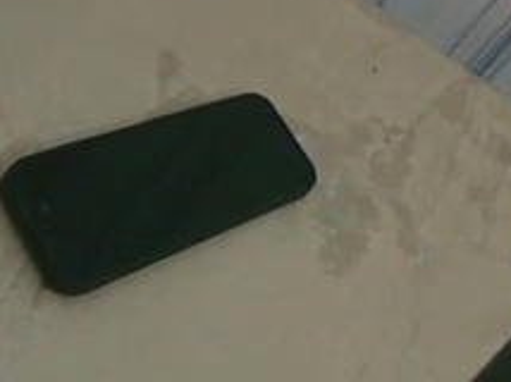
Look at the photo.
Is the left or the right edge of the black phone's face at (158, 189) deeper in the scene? Right.
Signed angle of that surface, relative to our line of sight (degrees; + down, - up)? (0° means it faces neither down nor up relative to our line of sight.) -34
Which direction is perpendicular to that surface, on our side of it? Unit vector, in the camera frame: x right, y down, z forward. [0.45, -0.52, -0.73]
